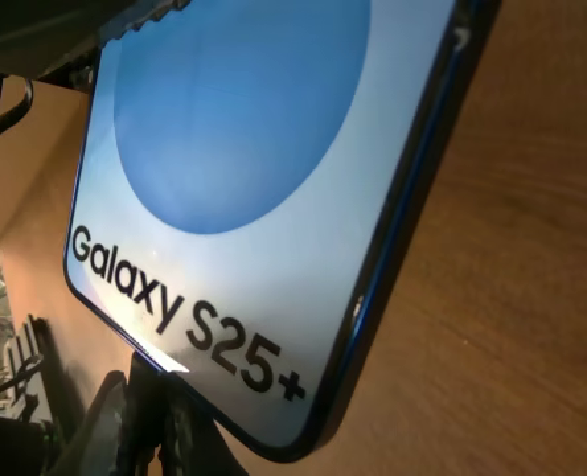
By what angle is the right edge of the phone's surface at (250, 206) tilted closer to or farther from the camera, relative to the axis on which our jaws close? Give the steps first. Normal (right, down, forward): (-0.51, -0.04, -0.86)
Line between the fingertips: (0.96, 0.01, 0.29)
Result: closer by 47°
